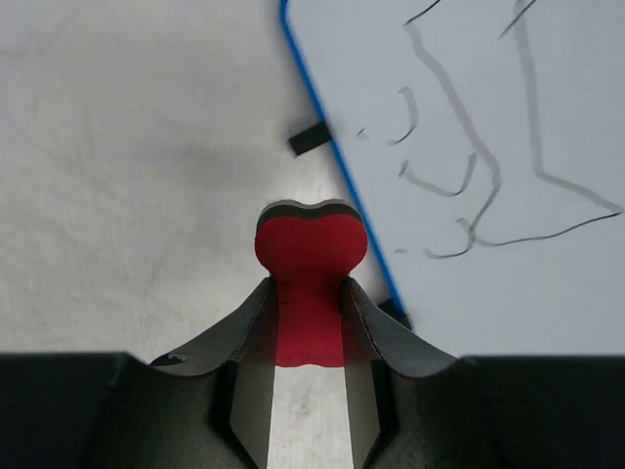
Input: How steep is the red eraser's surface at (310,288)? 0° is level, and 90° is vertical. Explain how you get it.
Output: Normal (right, down, forward): (0.04, 0.48, -0.88)
Up: (0.17, 0.22, -0.96)
Result: 17 degrees
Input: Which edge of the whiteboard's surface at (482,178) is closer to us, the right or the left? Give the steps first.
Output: Normal (right, down, forward): (0.18, 0.21, -0.96)
Result: the left edge
